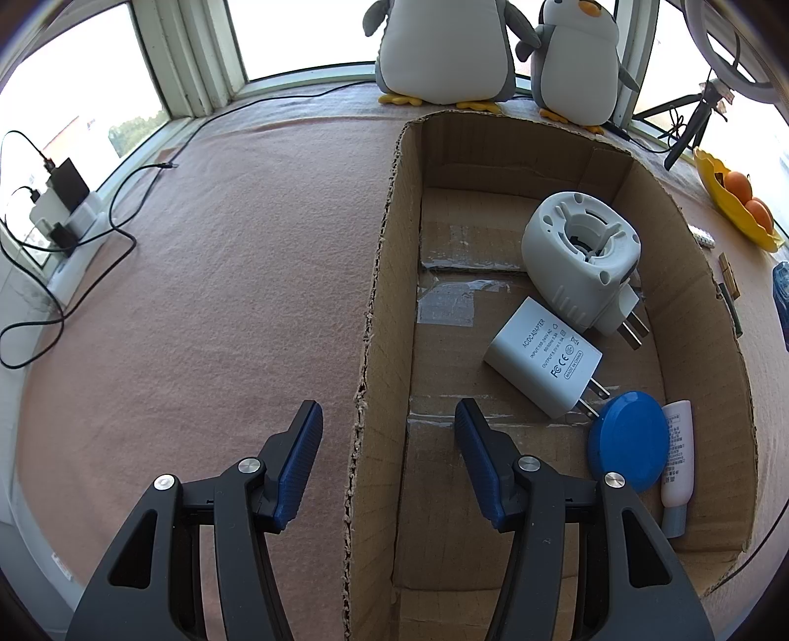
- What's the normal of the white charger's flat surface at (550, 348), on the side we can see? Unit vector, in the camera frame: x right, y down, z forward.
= [-0.07, -0.49, -0.87]
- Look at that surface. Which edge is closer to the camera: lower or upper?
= the lower edge
